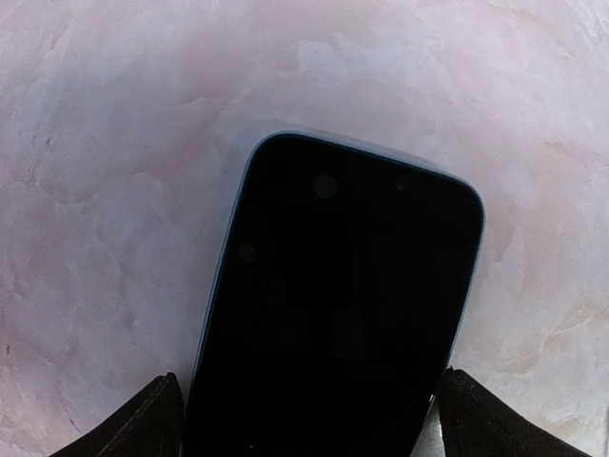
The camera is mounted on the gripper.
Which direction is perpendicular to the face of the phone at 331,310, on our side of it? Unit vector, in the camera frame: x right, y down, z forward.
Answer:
[-0.01, -0.07, -1.00]
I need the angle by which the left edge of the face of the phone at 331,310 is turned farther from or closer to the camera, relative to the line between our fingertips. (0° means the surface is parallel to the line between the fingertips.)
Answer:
0 degrees
